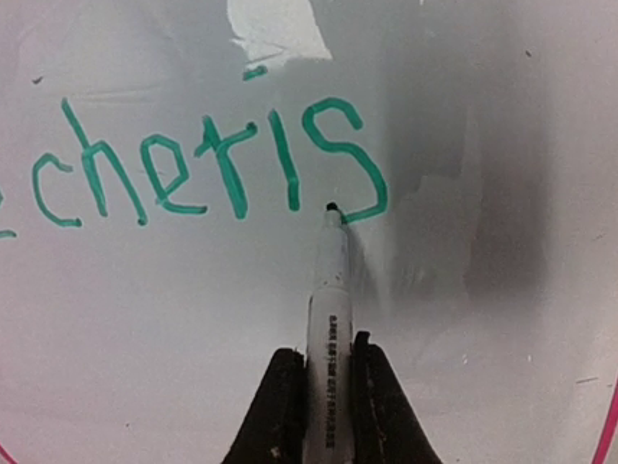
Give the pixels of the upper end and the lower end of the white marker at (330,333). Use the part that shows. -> (334,203) and (326,463)
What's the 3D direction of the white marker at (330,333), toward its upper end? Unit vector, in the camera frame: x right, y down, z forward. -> [0.06, -0.53, 0.85]
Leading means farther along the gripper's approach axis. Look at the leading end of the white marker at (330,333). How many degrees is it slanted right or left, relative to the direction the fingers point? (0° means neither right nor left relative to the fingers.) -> 2° right.
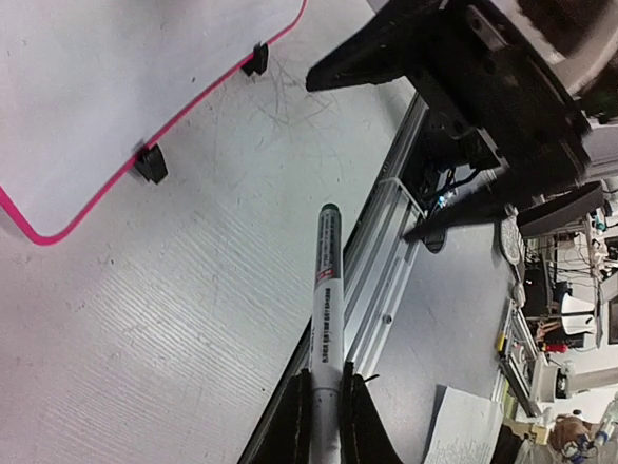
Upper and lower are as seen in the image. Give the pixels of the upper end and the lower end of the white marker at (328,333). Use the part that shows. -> (333,204) and (323,463)
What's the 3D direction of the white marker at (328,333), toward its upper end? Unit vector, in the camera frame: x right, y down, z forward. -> [0.08, -0.60, 0.79]
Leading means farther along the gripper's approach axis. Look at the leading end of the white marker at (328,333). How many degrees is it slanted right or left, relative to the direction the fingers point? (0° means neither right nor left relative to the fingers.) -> 2° right.
